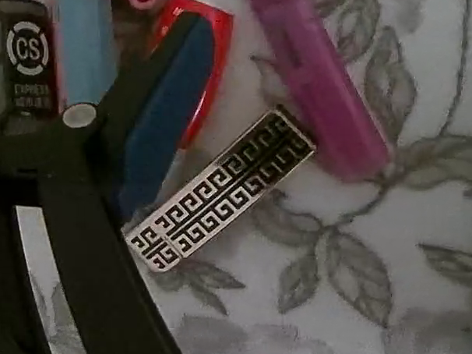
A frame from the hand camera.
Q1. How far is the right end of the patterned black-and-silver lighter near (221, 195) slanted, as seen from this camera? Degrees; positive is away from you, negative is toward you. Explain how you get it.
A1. Ends: right (298, 123); left (142, 262)
Axis, left to right (right, down, forward): [0.69, -0.66, -0.30]
Result: -22

